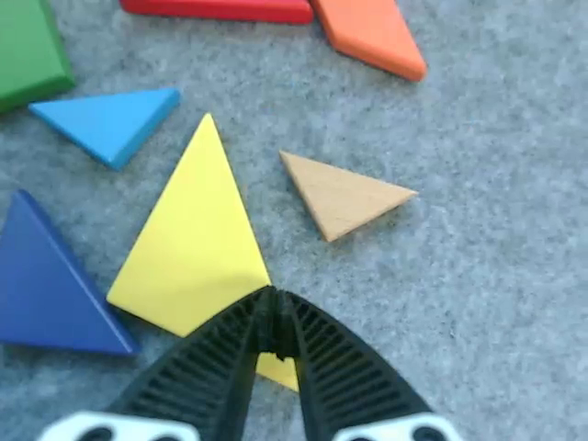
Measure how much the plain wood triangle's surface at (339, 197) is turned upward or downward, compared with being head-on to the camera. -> up by 13 degrees
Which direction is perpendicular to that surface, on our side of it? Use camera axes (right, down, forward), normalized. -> x=0.01, y=-0.16, z=-0.99
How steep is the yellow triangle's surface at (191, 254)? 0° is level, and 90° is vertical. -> 1 degree
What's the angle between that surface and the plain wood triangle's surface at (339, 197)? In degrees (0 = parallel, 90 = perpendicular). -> 1 degree
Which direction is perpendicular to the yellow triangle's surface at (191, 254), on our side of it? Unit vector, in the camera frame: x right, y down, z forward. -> x=0.01, y=-0.15, z=-0.99
